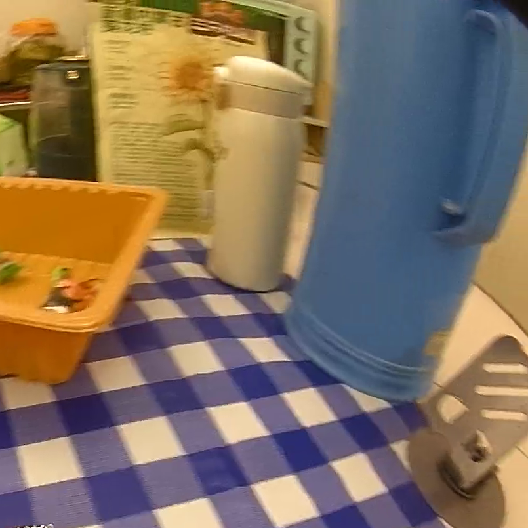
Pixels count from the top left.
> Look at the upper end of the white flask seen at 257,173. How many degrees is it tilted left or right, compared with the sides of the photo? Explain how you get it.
Ends: upper 265,59; lower 240,289
Result: 6 degrees right
